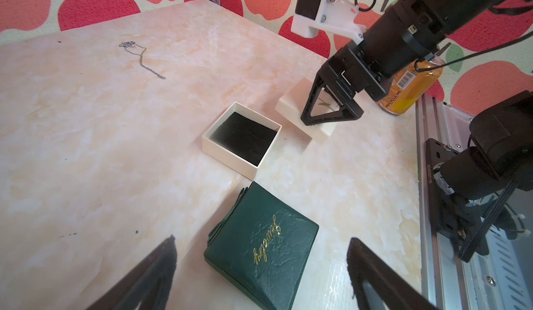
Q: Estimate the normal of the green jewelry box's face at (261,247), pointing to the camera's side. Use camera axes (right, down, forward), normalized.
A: x=0.21, y=-0.56, z=-0.80
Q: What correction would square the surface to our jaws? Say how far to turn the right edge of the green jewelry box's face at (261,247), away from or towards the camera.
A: Turn it 11 degrees towards the camera
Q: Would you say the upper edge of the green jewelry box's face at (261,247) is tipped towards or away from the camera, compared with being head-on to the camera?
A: Away
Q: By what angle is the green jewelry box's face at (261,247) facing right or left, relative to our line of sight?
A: 11 degrees right
